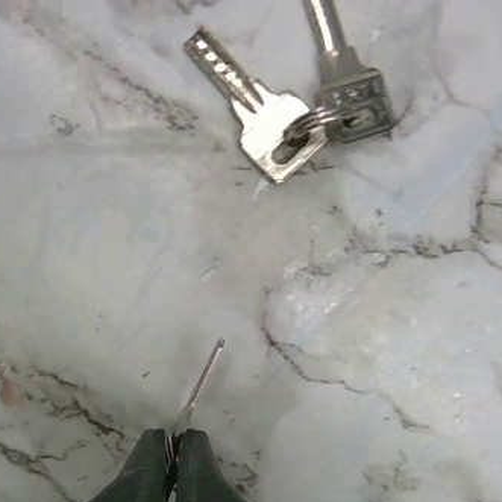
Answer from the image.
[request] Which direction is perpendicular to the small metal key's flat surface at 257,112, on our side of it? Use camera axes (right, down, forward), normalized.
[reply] [0.09, -0.04, -0.99]
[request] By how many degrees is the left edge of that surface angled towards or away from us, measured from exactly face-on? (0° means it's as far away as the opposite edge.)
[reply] 6° towards us
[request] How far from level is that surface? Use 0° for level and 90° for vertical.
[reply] 3°
